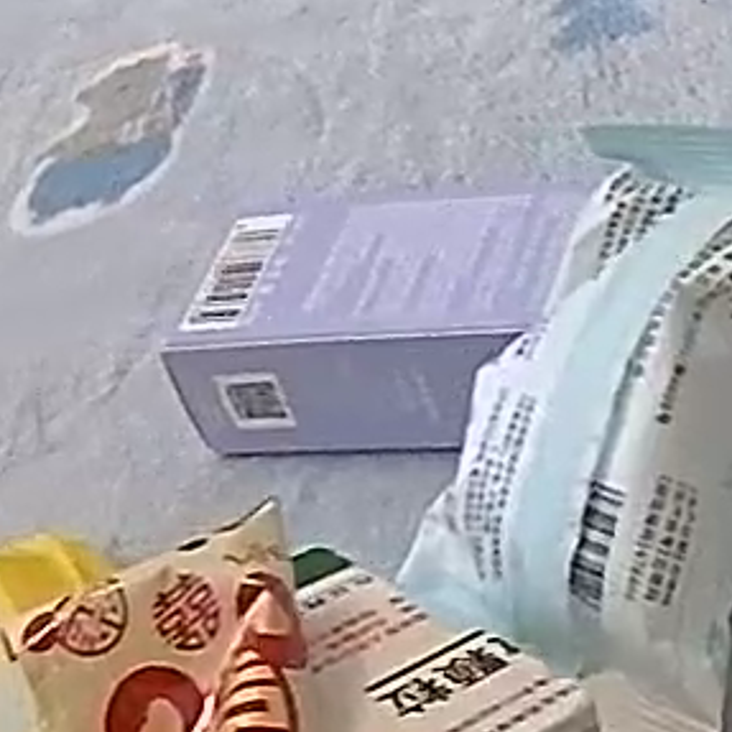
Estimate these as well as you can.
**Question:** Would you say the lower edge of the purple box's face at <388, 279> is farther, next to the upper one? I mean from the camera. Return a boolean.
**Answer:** false

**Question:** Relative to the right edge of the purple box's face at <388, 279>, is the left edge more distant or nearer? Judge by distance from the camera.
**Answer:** more distant

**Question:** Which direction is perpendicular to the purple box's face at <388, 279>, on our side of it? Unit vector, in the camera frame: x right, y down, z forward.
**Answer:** (-0.31, -0.71, -0.63)

